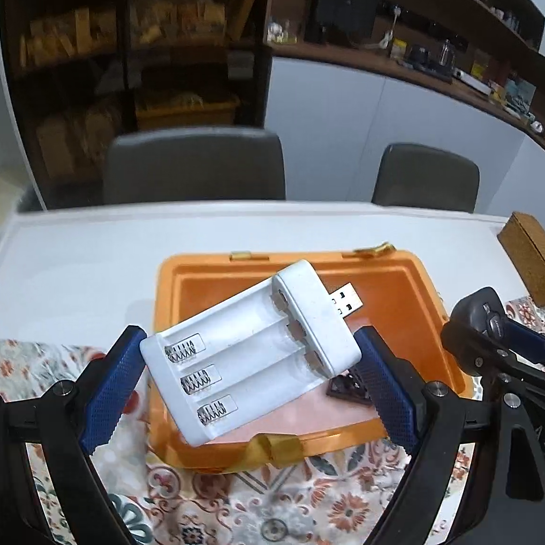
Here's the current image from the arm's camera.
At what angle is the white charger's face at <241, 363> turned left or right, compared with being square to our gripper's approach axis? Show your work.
Normal (right, down, forward): x=0.06, y=-0.33, z=-0.94
Fingers: x=-0.08, y=-0.33, z=0.94
Result: 2 deg left.
